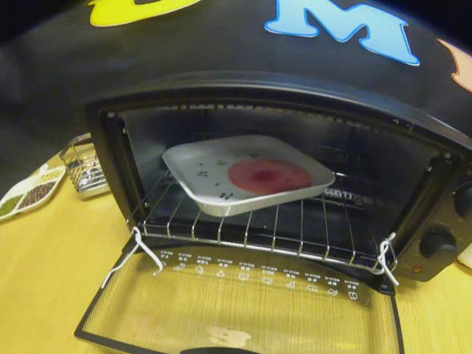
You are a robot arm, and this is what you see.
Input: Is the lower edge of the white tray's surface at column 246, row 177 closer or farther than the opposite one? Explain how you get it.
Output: Normal (right, down, forward): [0.06, -0.86, -0.51]
Result: Closer
